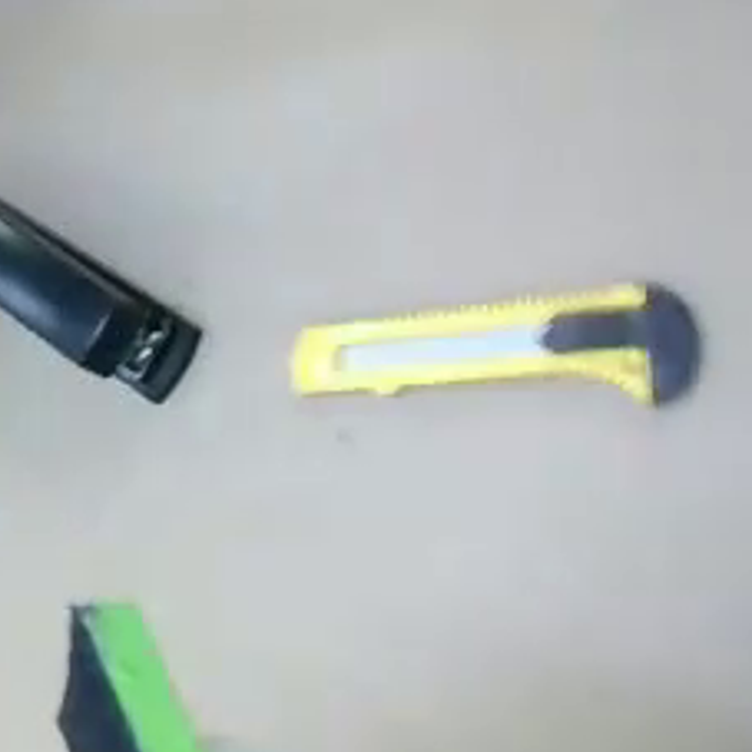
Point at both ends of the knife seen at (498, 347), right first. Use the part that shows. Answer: (700, 332) and (292, 360)
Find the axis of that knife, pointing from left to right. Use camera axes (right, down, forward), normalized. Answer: (0.96, -0.04, -0.26)
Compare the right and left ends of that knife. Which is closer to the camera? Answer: right
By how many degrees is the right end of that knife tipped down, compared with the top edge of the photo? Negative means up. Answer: -4
